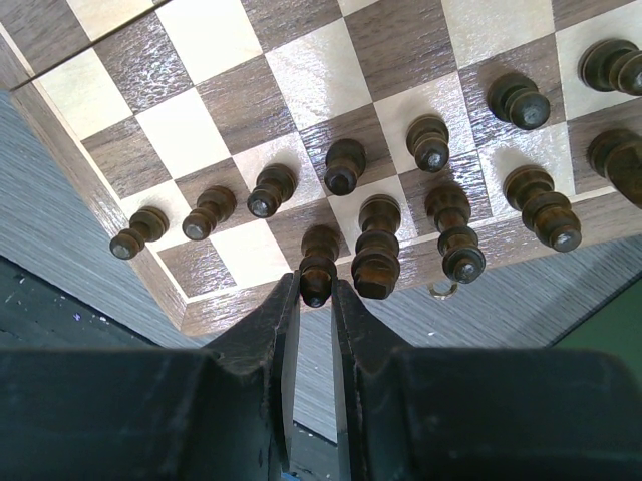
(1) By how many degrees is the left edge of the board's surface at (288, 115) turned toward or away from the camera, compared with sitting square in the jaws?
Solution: 8° away
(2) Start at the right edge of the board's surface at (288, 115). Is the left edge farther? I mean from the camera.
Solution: yes
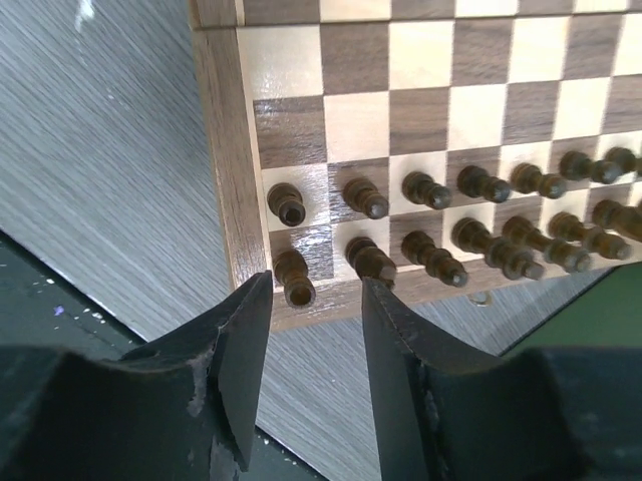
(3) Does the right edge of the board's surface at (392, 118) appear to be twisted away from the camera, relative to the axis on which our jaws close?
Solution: yes
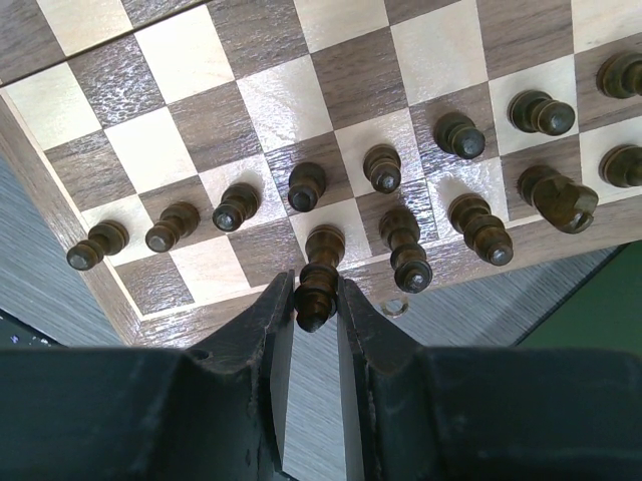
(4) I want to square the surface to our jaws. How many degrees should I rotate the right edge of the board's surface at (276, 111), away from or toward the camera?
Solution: turn it 3° away from the camera
